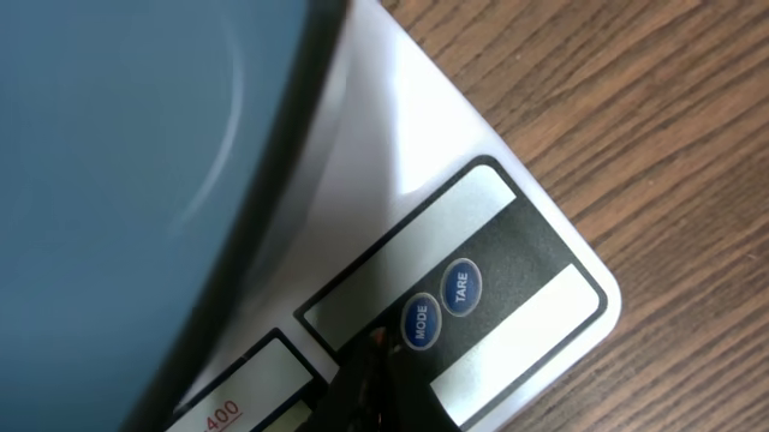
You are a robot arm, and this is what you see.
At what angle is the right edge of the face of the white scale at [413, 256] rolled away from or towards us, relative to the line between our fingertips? 0°
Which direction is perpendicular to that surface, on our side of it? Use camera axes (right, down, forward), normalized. x=0.00, y=0.03, z=-1.00
